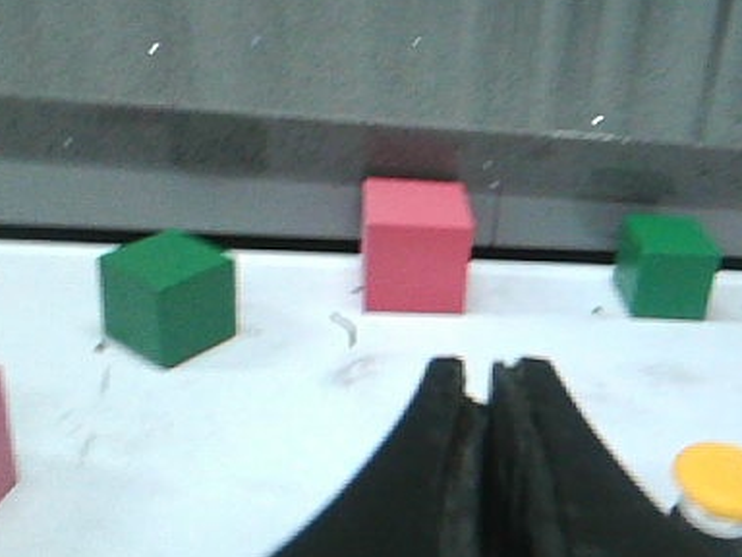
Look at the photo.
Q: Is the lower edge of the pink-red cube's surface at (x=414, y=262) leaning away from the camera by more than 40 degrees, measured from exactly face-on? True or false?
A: False
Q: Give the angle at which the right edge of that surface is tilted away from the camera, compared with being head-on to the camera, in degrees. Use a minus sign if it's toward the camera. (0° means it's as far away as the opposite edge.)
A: 3
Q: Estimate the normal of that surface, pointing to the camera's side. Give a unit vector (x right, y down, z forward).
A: (0.00, 0.53, -0.85)
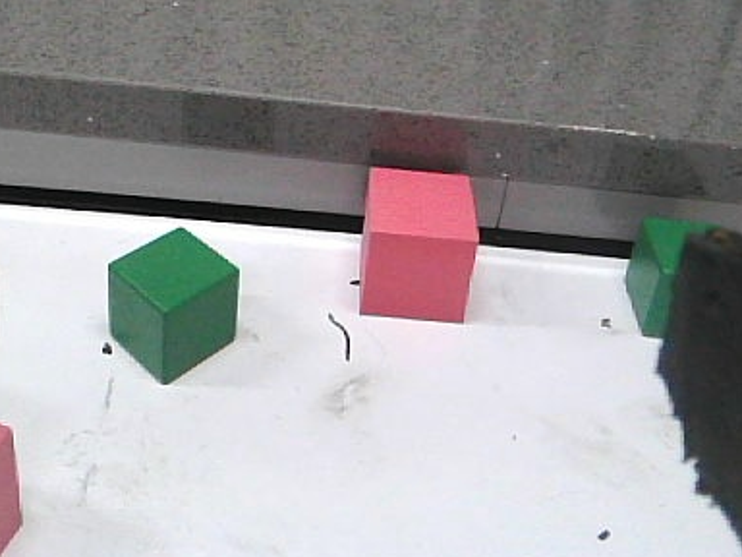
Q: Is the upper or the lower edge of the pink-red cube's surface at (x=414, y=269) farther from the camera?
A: Lower
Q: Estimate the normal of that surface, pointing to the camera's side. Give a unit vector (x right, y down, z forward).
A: (-0.02, 0.68, -0.74)
